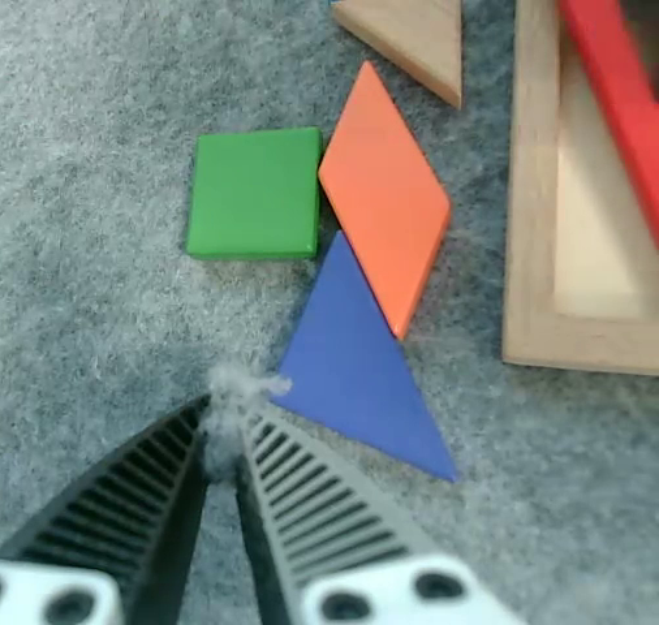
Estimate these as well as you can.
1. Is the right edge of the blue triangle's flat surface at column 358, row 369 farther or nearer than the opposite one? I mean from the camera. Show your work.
Normal (right, down, forward): (-0.21, -0.20, -0.96)
Result: nearer
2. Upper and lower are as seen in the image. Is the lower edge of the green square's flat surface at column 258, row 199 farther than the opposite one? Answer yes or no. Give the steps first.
Normal (right, down, forward): (-0.21, -0.21, -0.96)
Result: no
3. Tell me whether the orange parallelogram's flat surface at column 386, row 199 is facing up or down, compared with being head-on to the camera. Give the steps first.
Normal (right, down, forward): (-0.20, -0.22, -0.95)
Result: up
